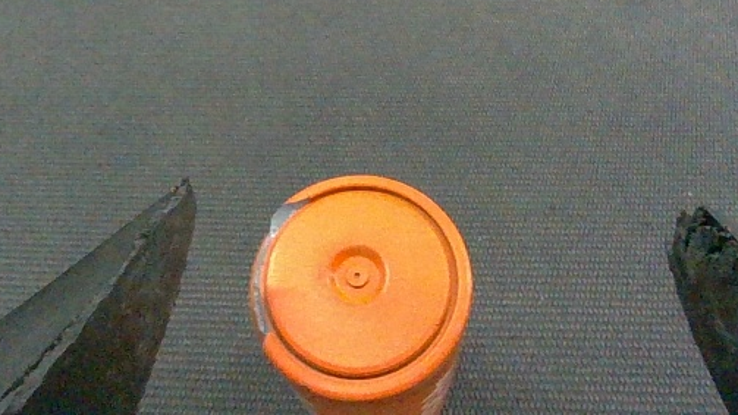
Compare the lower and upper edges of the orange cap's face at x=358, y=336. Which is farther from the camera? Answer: upper
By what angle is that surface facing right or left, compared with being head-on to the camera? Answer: left by 1 degree
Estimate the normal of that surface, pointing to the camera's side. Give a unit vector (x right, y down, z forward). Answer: x=-0.01, y=-0.45, z=-0.89
